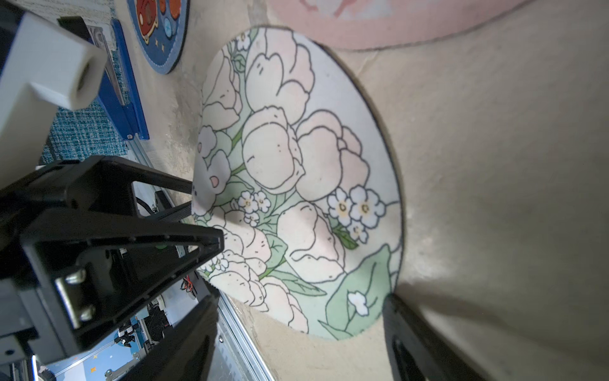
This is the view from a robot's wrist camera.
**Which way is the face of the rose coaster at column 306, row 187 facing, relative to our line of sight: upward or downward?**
Down

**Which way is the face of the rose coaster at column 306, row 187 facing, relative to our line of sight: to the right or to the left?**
Left

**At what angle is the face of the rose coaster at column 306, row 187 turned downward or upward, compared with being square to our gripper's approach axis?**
Up by 8 deg

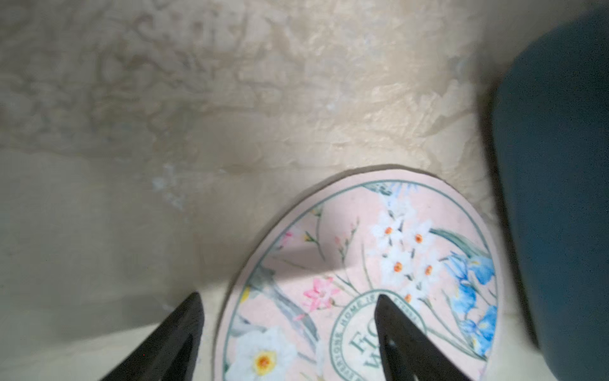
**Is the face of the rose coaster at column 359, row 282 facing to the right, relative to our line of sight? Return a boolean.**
True

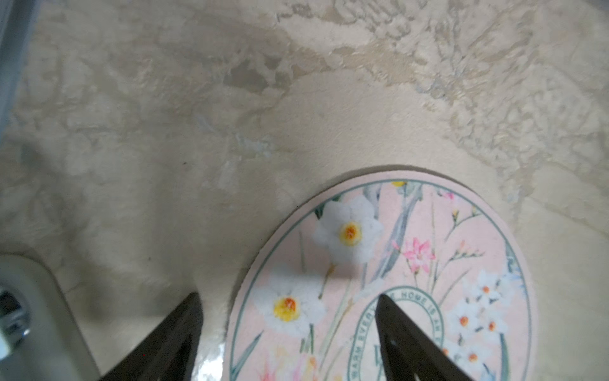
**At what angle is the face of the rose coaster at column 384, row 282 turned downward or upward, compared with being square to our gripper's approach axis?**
Up by 26 deg

